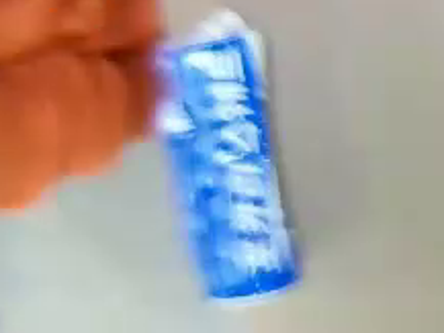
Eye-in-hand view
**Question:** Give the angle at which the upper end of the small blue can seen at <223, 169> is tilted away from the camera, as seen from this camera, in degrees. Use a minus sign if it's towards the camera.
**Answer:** -5

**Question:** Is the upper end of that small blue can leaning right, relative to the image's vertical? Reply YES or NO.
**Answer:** NO

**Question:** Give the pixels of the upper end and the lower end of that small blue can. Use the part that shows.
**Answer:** <201, 39> and <251, 298>

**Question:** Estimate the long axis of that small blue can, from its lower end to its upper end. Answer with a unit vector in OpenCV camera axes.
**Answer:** [-0.20, -0.98, -0.08]

